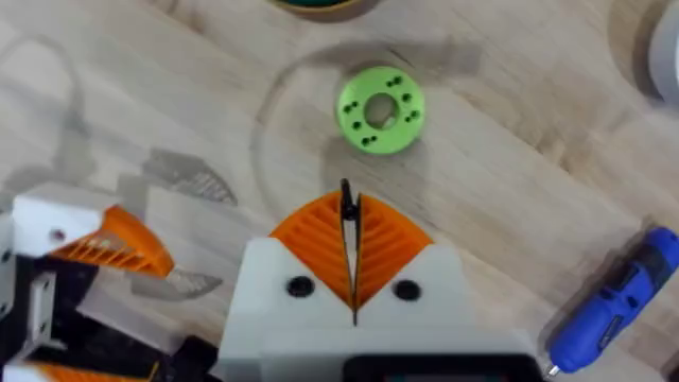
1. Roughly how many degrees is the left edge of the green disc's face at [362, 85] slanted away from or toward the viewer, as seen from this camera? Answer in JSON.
{"direction": "toward", "degrees": 5}
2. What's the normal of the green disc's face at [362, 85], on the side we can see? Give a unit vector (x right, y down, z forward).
x=0.03, y=0.28, z=-0.96
